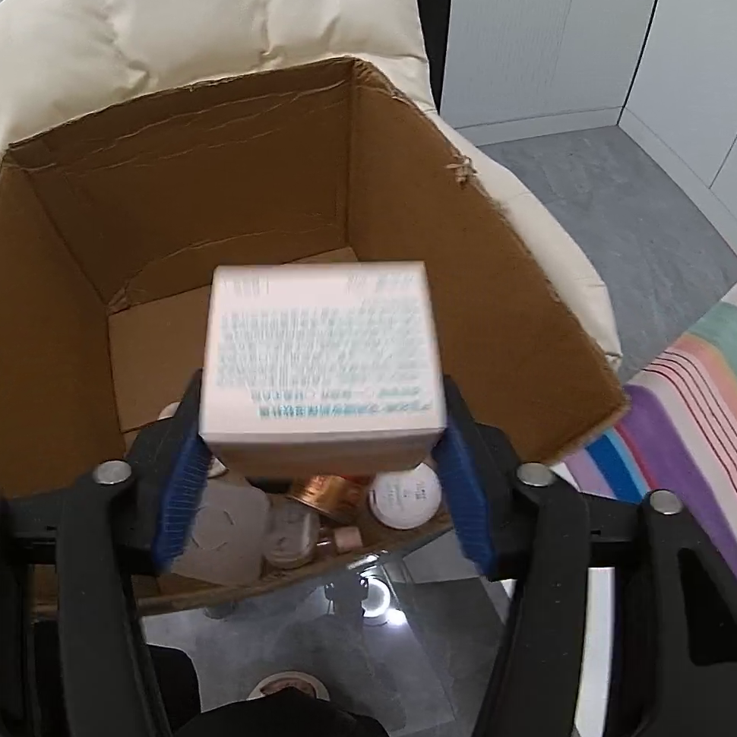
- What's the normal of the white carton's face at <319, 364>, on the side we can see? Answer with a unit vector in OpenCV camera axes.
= [0.05, -0.32, -0.95]
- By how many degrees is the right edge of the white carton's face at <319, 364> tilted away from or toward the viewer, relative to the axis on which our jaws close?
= Toward by 3 degrees
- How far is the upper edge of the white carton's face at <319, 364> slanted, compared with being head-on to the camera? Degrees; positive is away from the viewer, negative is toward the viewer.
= 19
